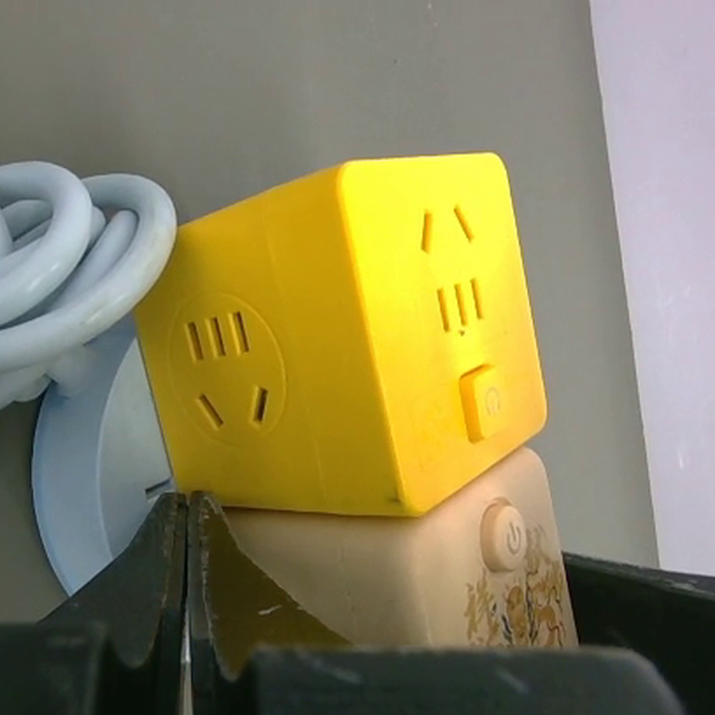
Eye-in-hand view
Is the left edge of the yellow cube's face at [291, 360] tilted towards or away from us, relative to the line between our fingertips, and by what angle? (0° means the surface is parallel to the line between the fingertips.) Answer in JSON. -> {"direction": "away", "degrees": 37}
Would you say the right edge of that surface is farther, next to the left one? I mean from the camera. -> no
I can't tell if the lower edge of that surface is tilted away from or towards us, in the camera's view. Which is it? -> away
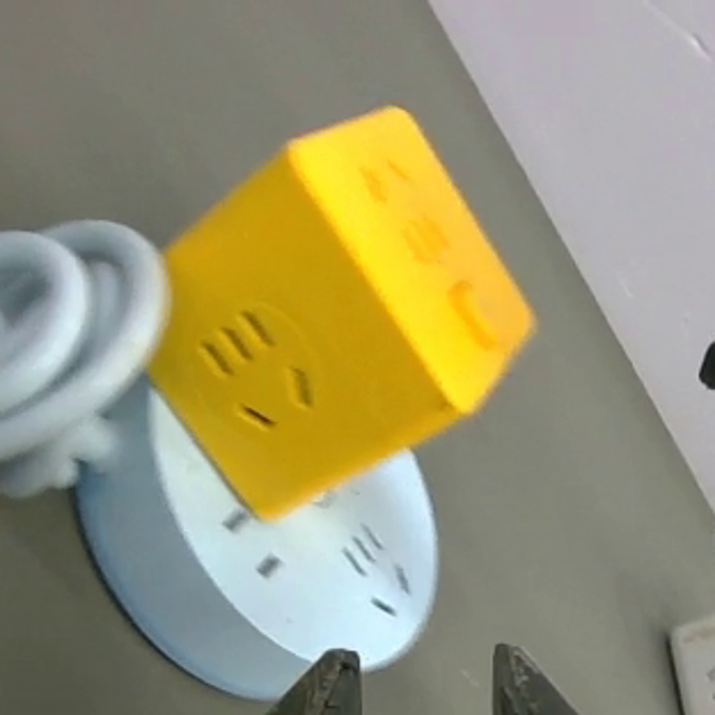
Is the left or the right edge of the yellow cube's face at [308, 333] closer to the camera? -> right
